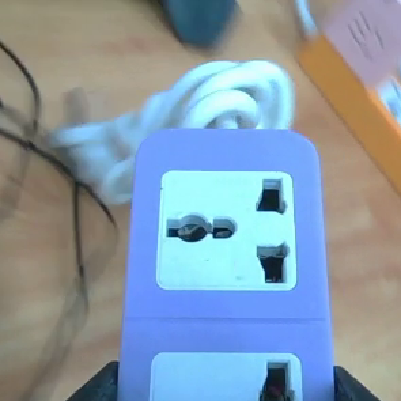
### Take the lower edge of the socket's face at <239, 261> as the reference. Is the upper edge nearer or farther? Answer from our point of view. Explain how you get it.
Normal (right, down, forward): [-0.03, -0.54, -0.84]
Result: farther

